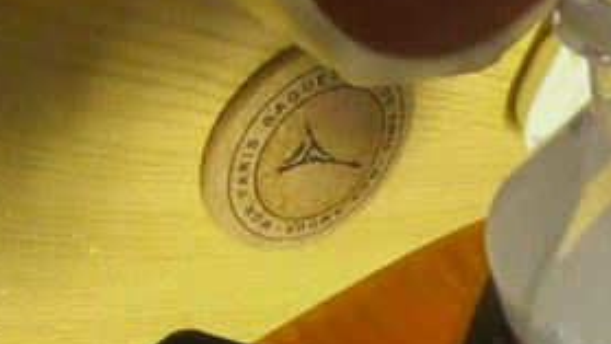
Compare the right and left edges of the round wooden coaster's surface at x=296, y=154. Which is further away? right
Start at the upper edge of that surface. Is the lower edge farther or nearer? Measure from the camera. farther
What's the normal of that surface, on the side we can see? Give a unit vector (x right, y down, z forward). (0.65, 0.45, -0.61)
